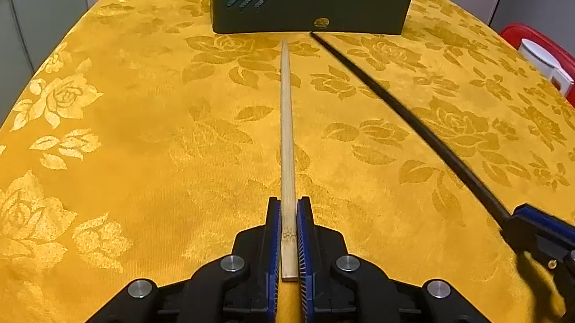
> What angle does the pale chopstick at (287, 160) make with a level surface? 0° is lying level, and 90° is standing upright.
0 degrees
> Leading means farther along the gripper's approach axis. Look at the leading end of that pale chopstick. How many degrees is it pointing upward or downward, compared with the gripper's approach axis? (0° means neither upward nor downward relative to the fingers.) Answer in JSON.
{"direction": "up", "degrees": 29}
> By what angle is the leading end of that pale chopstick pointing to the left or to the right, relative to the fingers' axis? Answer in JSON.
{"direction": "none", "degrees": 0}
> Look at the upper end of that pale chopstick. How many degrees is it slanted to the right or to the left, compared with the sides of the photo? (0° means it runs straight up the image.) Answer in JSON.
{"direction": "left", "degrees": 1}
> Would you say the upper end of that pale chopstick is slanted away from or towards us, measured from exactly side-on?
away
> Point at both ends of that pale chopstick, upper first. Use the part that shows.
(284, 40) and (289, 280)
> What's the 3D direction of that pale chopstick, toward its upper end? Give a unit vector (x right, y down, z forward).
x=-0.02, y=-0.76, z=0.65
